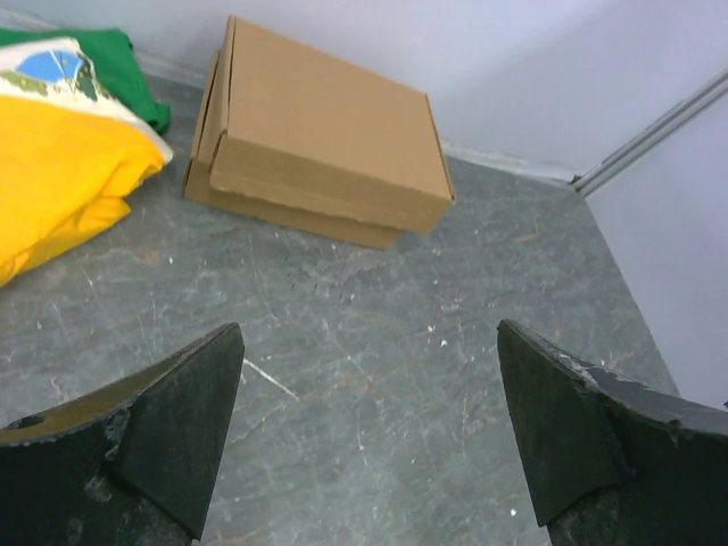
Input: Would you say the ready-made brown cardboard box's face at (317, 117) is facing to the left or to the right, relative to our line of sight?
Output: right
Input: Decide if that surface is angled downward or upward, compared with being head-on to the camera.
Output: up
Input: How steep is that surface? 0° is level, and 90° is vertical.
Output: 0 deg
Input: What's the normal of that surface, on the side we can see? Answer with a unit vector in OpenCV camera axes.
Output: (0.45, -0.48, -0.75)
